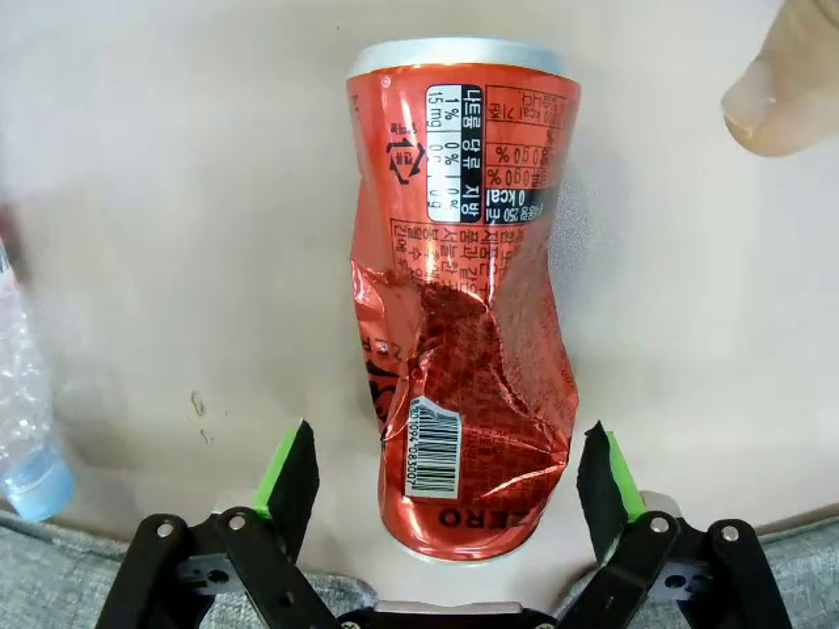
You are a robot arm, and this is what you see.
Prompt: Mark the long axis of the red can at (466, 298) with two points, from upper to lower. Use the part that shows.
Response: (451, 37) and (473, 559)

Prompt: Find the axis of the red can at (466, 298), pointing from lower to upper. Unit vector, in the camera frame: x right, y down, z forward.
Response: x=-0.08, y=-0.92, z=-0.39

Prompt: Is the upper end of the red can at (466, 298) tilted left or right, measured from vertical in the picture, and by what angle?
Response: left by 2°

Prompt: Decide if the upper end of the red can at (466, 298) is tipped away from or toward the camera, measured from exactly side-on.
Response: toward

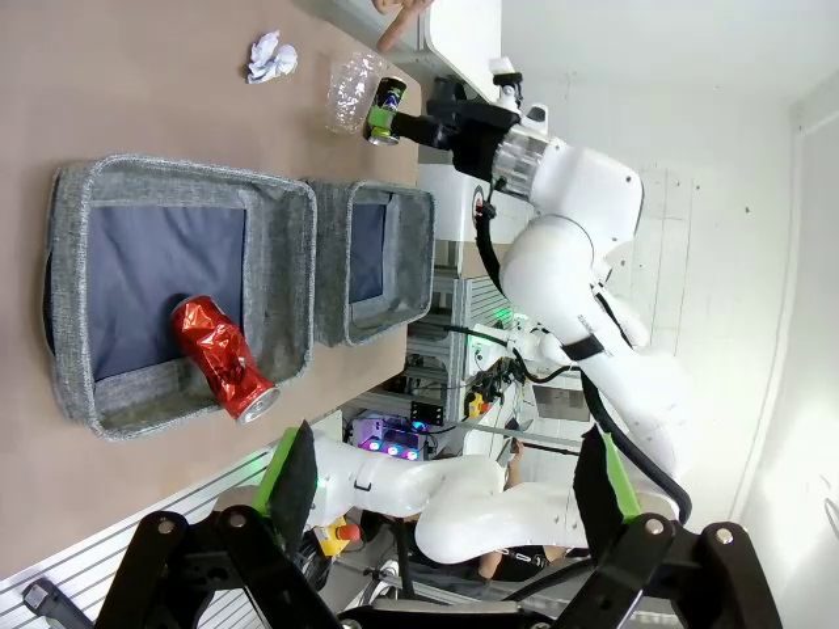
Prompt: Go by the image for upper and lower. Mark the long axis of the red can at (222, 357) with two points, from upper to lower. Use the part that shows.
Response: (184, 299) and (262, 414)

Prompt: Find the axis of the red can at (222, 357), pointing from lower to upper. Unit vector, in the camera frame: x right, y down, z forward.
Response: x=-0.64, y=-0.75, z=0.16

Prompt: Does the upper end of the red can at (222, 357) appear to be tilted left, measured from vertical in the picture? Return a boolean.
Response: true

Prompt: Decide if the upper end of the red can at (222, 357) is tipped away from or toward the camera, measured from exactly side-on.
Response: away

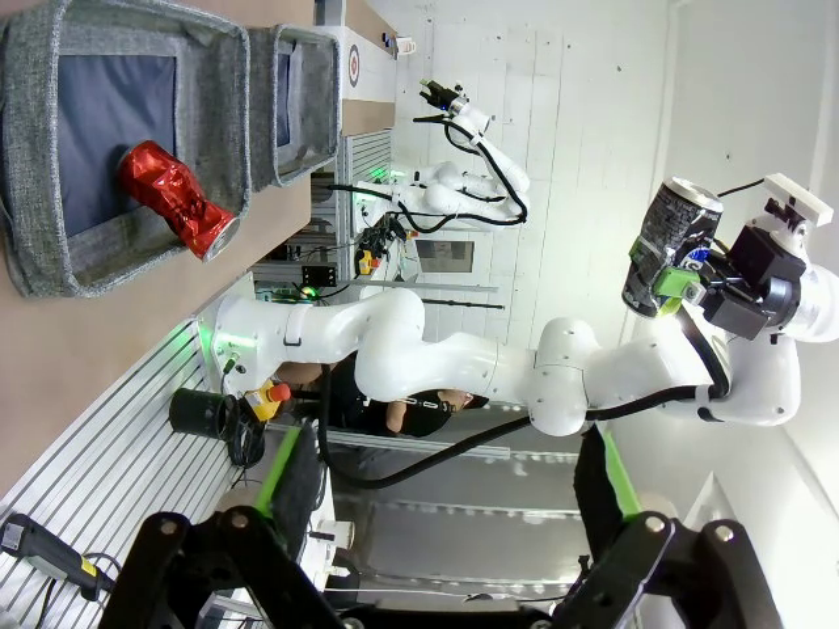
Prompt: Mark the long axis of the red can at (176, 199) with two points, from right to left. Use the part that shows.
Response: (226, 245) and (127, 153)

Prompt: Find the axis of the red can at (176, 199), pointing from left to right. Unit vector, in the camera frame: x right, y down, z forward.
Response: x=0.73, y=0.64, z=0.22

